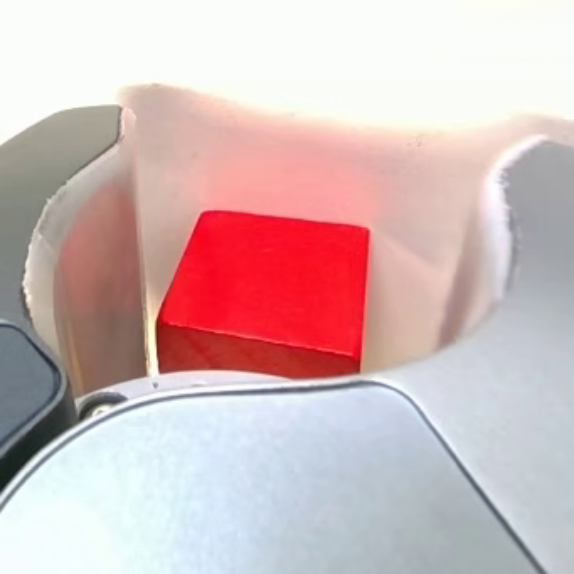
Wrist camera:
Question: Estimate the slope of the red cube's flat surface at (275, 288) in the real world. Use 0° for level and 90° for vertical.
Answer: 87°

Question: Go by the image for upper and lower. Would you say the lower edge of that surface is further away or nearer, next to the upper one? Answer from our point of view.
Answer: nearer

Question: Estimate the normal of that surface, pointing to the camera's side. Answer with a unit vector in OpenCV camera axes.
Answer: x=0.07, y=-0.77, z=-0.64

